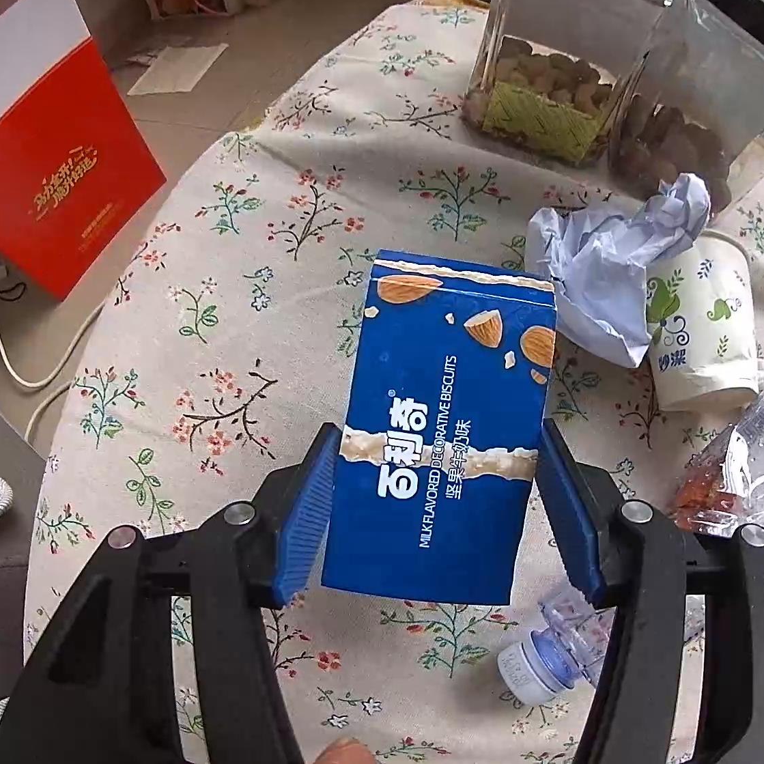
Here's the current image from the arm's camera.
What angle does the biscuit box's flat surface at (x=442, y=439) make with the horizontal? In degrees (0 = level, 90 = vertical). 9 deg
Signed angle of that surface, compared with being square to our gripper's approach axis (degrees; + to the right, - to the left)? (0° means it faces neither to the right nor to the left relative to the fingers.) 2
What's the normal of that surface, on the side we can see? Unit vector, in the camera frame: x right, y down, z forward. (-0.09, -0.08, -0.99)
